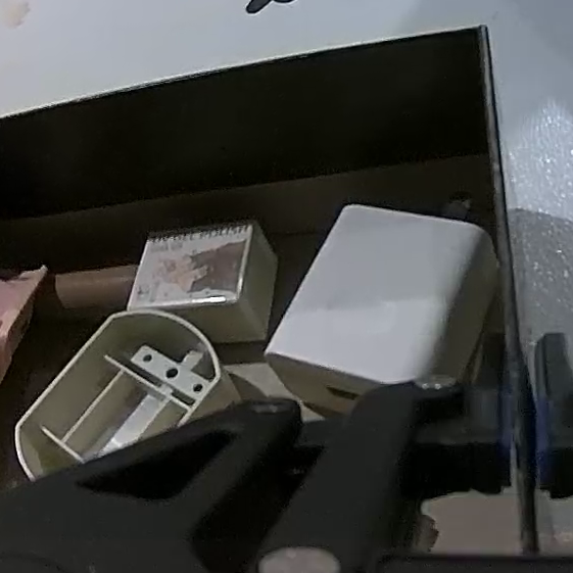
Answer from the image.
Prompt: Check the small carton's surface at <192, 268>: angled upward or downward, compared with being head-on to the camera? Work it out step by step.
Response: Normal (right, down, forward): [-0.35, -0.57, -0.74]
Result: up

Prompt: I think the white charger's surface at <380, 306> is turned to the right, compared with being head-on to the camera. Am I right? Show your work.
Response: Normal (right, down, forward): [-0.35, -0.57, -0.74]
Result: no

